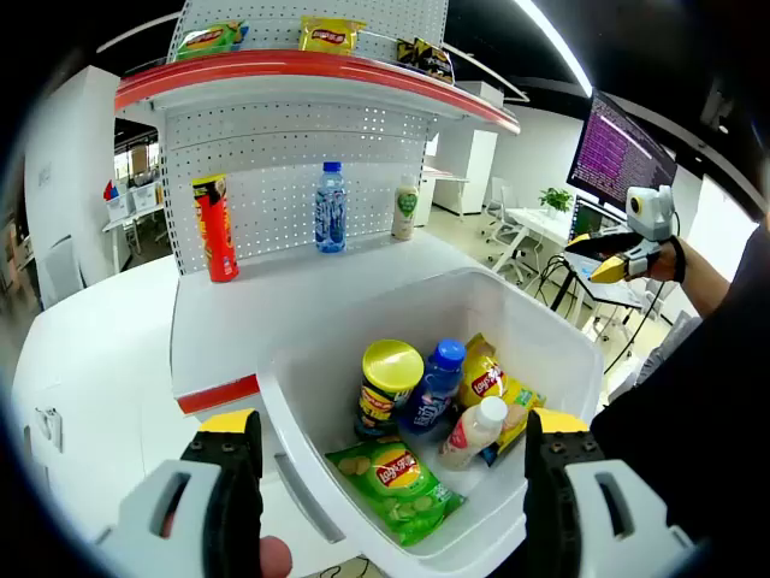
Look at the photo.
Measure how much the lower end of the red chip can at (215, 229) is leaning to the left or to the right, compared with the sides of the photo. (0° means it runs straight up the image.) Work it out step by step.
Ends: lower (226, 282); upper (209, 175)
Result: 9° to the right

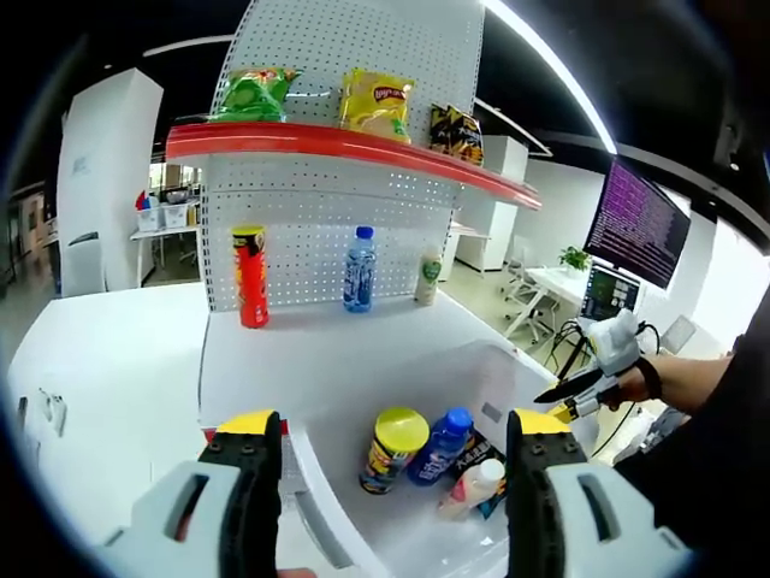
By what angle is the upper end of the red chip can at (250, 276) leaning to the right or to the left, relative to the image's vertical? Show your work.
Ends: upper (247, 225); lower (257, 327)
Result: 5° to the left

